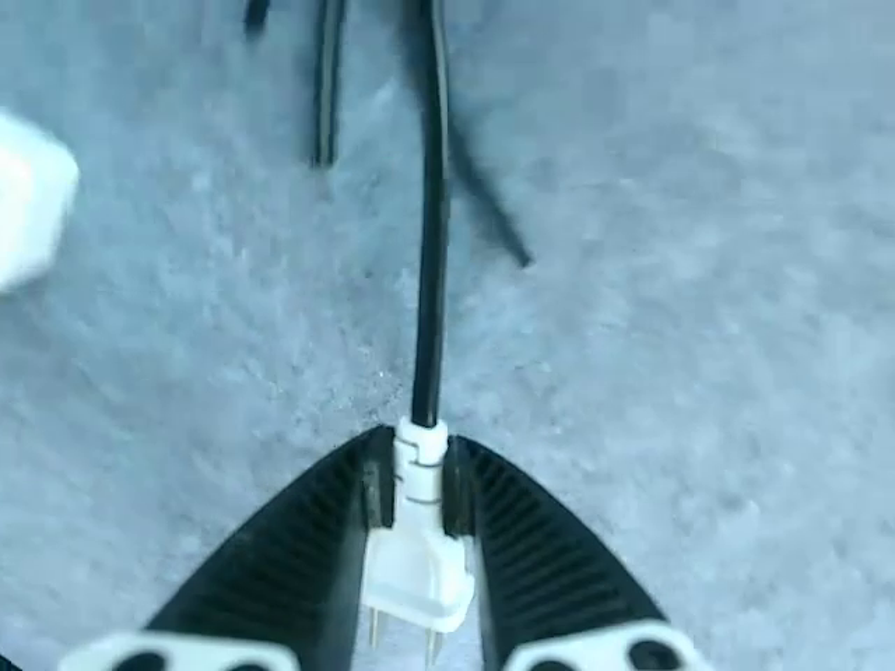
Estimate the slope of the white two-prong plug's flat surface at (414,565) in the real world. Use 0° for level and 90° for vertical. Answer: 10°
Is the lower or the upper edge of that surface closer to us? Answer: Upper
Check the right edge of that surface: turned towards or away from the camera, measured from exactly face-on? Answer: Towards
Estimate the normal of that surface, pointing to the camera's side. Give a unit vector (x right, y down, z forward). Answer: x=-0.17, y=0.35, z=-0.92
